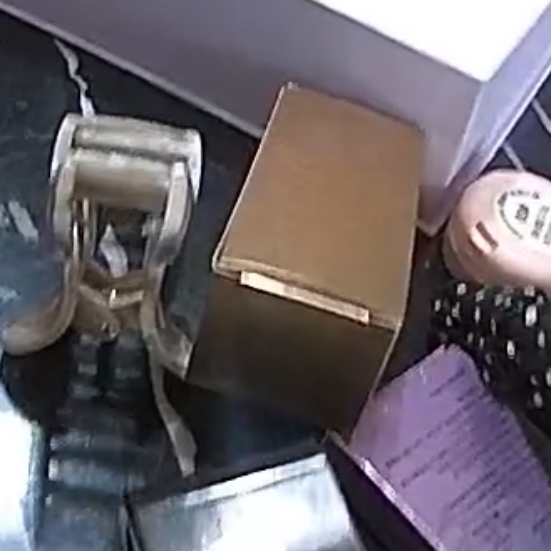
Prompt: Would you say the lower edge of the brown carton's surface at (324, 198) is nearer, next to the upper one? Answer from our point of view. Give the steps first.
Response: Normal (right, down, forward): (0.24, -0.78, -0.58)
Result: yes

